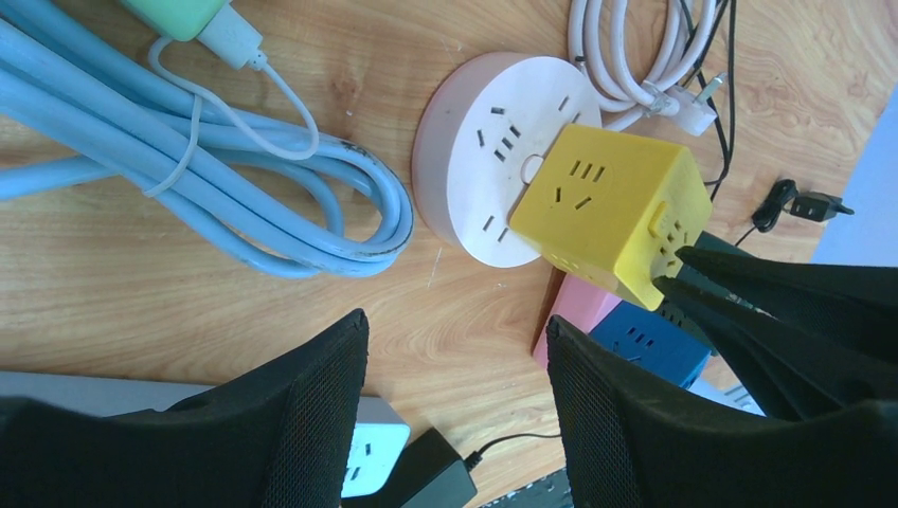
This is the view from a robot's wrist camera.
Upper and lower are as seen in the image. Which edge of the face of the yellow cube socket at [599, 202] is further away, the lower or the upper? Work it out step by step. Normal (right, down, forward): [-0.61, -0.36, -0.71]
Result: the upper edge
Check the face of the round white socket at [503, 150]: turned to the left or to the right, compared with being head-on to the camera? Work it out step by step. Normal (right, down, forward): [0.58, 0.37, -0.73]
Result: to the right
